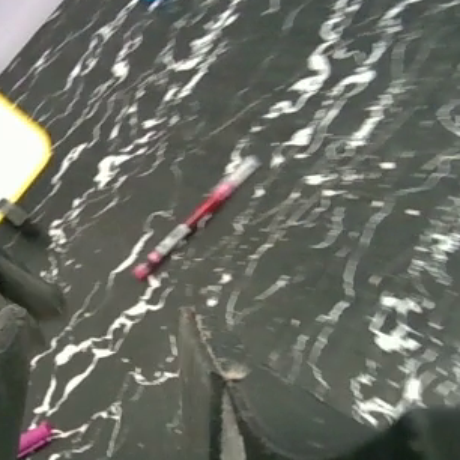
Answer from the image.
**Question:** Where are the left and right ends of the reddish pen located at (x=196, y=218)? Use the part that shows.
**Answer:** (x=136, y=276) and (x=256, y=159)

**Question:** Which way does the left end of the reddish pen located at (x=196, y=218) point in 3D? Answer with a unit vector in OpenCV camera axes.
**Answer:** (-0.69, 0.69, -0.22)

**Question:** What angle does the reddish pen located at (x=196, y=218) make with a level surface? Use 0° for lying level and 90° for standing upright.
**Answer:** 1 deg

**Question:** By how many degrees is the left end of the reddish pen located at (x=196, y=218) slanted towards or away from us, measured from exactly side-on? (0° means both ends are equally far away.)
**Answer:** towards by 11 deg

